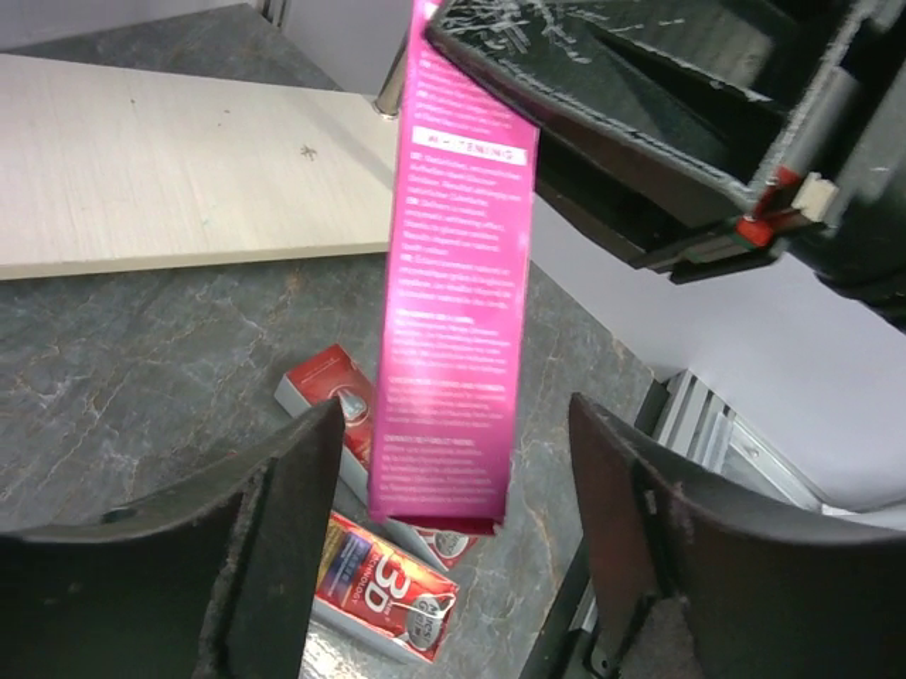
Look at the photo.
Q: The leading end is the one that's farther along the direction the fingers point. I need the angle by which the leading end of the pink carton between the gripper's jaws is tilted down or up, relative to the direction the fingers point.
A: 36° up
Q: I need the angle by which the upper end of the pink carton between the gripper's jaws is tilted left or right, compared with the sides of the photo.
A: 3° right
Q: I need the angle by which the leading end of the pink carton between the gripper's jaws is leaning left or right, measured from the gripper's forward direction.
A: 4° right
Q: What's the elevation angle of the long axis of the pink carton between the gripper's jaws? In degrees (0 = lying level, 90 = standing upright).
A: 27°
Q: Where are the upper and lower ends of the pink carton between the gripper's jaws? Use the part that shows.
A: [469, 3] and [441, 531]
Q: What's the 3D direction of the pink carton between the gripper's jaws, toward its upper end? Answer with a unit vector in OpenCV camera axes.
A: x=0.05, y=-1.00, z=0.06
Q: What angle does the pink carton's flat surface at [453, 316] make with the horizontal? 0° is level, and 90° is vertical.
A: 31°
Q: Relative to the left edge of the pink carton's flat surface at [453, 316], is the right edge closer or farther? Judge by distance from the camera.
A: farther
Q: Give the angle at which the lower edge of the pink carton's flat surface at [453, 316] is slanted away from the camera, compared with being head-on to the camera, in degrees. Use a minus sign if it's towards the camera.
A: -5
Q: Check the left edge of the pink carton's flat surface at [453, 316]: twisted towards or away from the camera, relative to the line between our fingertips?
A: towards
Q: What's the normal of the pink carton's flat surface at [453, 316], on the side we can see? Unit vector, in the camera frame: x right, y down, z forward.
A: x=0.23, y=-0.05, z=-0.97
